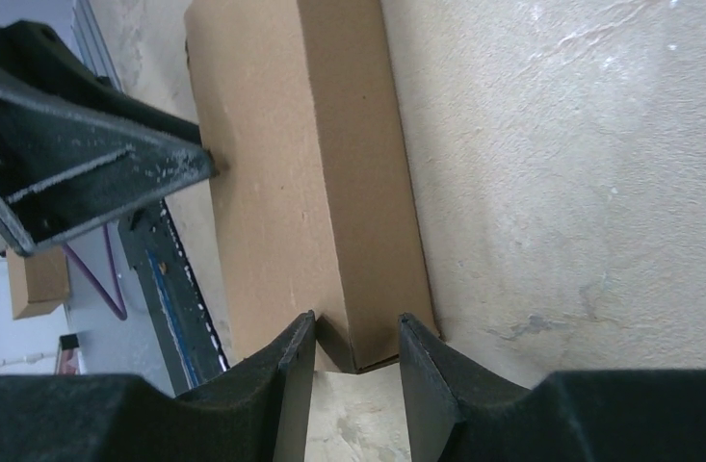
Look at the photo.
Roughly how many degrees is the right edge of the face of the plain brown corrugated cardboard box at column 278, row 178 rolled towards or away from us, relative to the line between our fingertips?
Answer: 46° towards us
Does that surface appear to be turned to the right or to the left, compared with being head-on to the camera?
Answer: to the left
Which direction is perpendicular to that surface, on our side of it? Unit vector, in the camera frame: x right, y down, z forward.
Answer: (-0.73, 0.08, -0.68)
